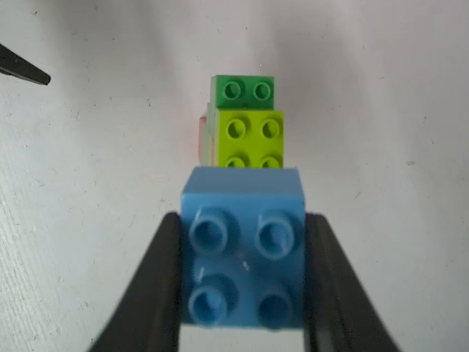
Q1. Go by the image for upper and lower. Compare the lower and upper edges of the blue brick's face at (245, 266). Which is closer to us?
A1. the upper edge

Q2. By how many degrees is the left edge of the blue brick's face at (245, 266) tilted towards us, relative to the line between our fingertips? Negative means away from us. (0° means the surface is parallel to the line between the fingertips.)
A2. 1

